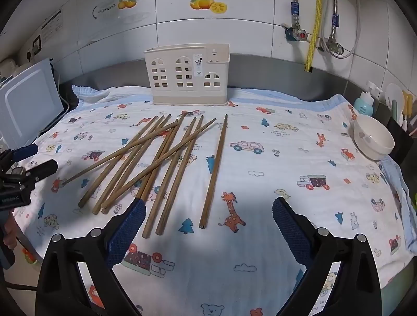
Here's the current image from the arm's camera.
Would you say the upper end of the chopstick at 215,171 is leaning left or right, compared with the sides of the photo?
Right.

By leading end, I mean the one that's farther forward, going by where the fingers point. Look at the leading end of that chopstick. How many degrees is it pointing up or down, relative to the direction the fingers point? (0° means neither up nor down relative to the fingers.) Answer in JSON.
{"direction": "up", "degrees": 29}

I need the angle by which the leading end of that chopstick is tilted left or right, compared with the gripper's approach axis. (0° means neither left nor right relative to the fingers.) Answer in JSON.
{"direction": "right", "degrees": 13}

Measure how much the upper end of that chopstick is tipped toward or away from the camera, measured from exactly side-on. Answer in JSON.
{"direction": "away", "degrees": 46}

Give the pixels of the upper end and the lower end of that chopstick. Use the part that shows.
227,114 and 202,228

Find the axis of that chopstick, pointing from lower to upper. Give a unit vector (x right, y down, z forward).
x=0.19, y=-0.70, z=0.69

